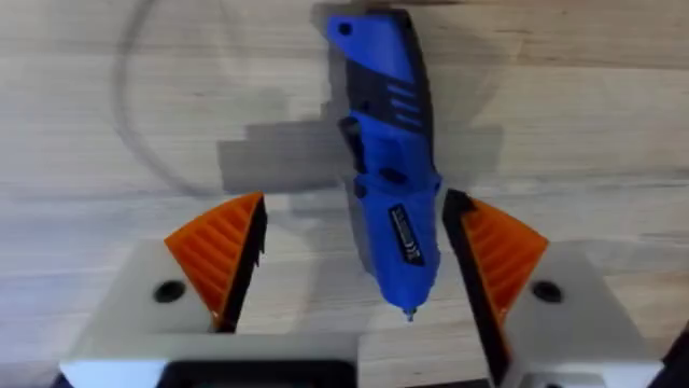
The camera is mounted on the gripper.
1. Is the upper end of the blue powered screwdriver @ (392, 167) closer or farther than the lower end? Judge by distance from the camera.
Closer
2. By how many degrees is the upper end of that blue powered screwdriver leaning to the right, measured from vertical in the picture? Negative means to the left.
-7
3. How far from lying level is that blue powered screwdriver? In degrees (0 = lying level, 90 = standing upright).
4°
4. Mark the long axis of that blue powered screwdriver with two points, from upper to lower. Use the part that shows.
(373, 9) and (411, 320)
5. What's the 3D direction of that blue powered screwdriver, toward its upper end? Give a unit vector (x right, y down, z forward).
[-0.17, -0.88, -0.44]
